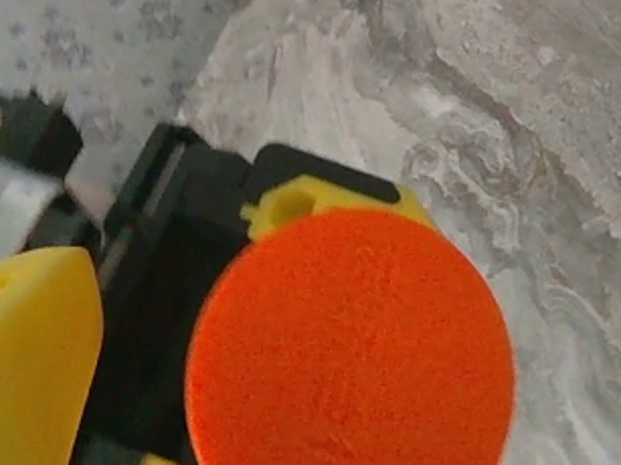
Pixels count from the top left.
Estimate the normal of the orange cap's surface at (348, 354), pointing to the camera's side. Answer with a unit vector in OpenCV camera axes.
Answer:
(-0.02, -0.22, -0.98)
